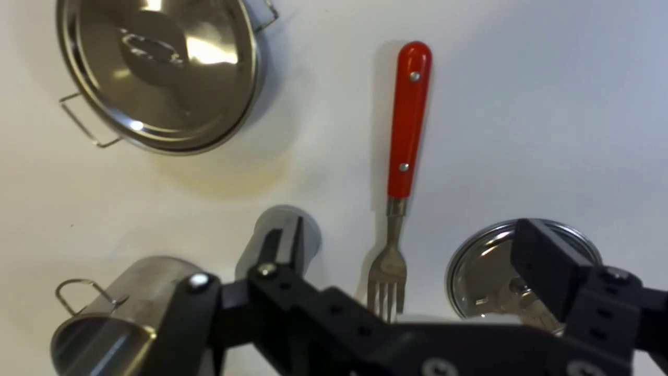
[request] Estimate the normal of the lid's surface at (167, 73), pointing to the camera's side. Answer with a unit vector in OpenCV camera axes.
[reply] (-0.06, 0.30, -0.95)
